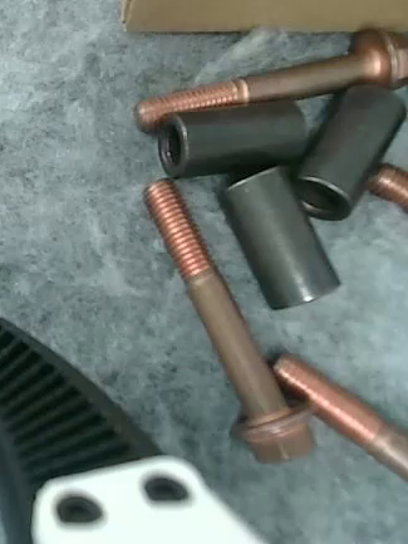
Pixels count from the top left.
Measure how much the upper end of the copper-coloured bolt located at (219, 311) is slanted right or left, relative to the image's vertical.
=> left by 26 degrees
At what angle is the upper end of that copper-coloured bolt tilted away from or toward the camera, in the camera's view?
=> away from the camera by 2 degrees
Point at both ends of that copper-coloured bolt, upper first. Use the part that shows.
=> (156, 182) and (290, 459)
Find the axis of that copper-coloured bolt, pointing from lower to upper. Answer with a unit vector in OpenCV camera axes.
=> (-0.41, -0.91, 0.10)
